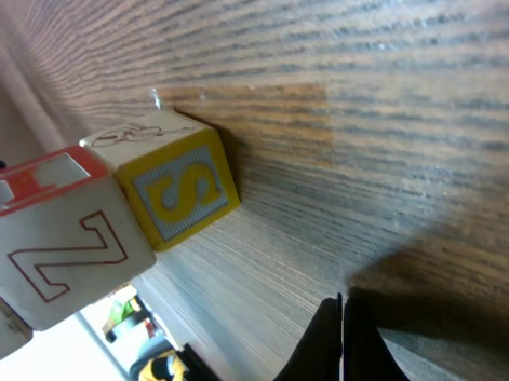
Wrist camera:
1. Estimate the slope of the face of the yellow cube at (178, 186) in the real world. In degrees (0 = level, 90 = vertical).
85°
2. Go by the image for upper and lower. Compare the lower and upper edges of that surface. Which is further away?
The lower edge
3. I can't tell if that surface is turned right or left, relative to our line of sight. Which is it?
Right
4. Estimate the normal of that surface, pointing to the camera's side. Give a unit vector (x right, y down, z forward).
[0.50, 0.31, -0.81]
